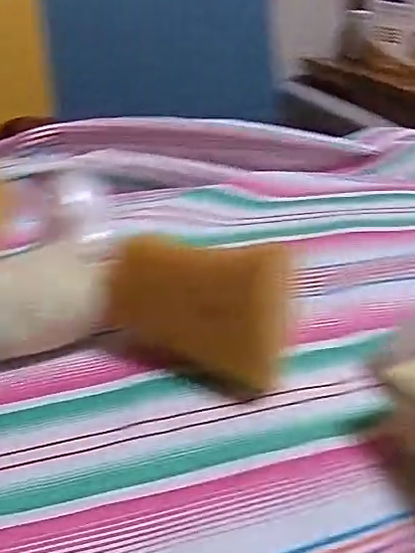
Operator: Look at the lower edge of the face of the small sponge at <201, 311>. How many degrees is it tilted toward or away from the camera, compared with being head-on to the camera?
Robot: 3 deg away from the camera
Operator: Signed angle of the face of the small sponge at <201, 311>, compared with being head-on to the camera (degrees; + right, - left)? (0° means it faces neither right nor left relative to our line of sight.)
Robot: -24
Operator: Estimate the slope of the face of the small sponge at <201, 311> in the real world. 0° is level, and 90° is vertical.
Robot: 67 deg
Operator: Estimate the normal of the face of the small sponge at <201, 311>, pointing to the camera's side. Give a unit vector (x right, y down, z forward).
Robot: x=-0.40, y=0.00, z=-0.92
